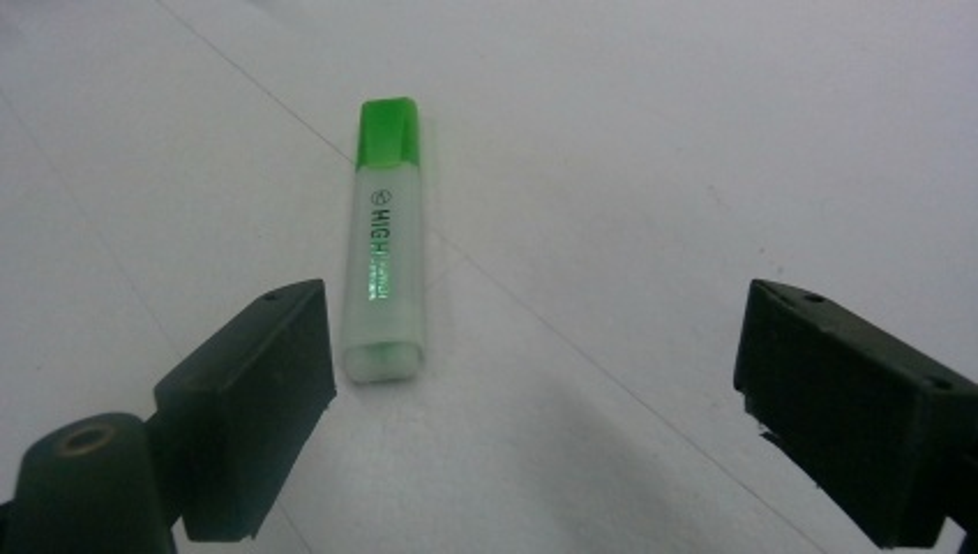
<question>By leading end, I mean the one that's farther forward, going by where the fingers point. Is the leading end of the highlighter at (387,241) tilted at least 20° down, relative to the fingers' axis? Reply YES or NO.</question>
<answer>NO</answer>
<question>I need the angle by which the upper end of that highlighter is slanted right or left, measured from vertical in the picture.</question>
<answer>2° right</answer>
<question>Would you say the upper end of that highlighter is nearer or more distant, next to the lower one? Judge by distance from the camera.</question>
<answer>More distant</answer>
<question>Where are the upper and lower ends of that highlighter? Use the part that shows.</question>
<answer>(392,96) and (382,382)</answer>
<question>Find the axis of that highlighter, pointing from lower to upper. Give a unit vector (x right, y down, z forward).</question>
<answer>x=-0.08, y=-0.84, z=0.54</answer>
